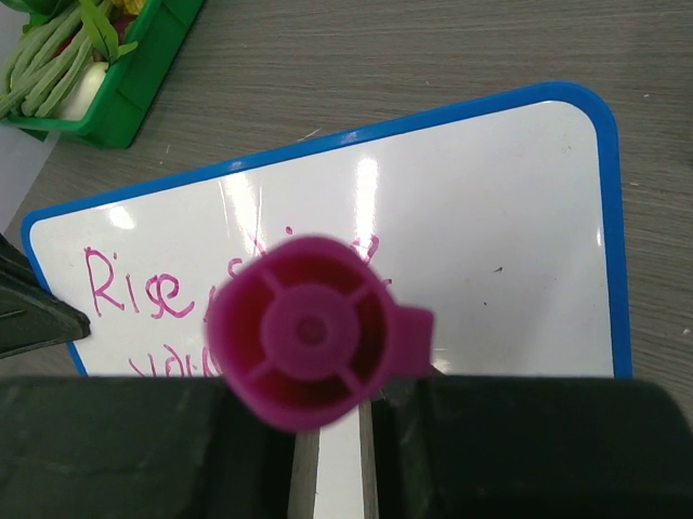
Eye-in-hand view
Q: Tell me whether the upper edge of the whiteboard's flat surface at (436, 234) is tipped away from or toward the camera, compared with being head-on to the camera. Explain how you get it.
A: Normal (right, down, forward): [-0.35, 0.27, -0.90]
Result: Toward.
